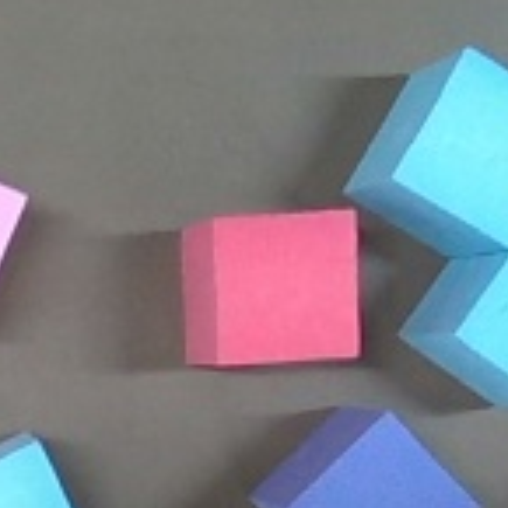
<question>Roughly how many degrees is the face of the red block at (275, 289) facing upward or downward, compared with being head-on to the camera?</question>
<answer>up by 2°</answer>
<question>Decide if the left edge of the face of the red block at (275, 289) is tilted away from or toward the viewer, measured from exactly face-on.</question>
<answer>toward</answer>
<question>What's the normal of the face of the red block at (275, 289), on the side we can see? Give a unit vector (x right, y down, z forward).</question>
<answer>x=0.27, y=-0.06, z=-0.96</answer>
